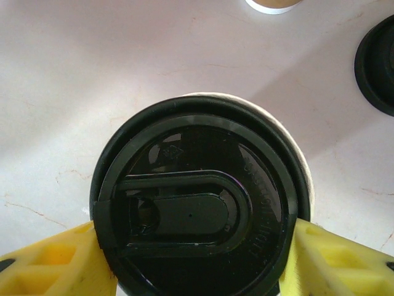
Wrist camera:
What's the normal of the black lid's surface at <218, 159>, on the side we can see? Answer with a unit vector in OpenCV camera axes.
x=-0.02, y=-0.03, z=-1.00
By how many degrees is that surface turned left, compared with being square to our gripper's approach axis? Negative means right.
1
